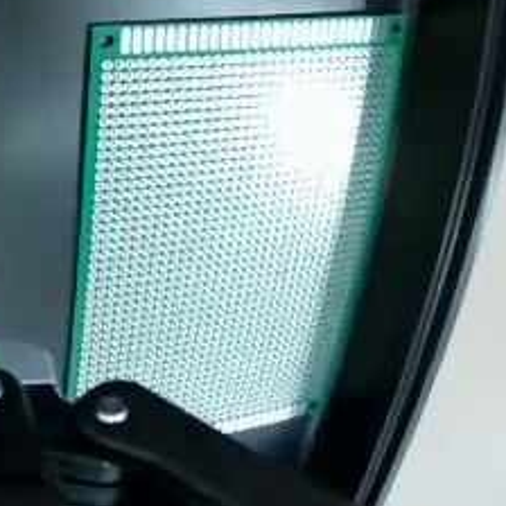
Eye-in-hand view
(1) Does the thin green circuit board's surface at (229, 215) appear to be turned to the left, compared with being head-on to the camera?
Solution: no
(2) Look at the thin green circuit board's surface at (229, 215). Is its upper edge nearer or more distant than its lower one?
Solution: nearer
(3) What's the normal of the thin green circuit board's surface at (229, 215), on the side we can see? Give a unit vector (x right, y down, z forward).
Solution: (0.43, 0.53, -0.73)
